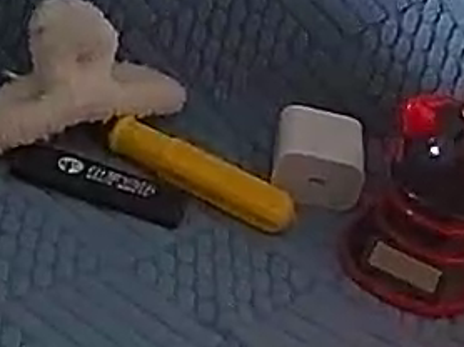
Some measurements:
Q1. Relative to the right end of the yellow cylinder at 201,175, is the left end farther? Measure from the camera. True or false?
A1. true

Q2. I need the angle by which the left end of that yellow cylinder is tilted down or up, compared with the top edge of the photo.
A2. 28 deg up

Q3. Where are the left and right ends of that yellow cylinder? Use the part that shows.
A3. 110,126 and 294,223

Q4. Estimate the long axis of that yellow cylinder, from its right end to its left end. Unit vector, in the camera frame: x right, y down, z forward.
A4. (-0.86, -0.45, 0.23)

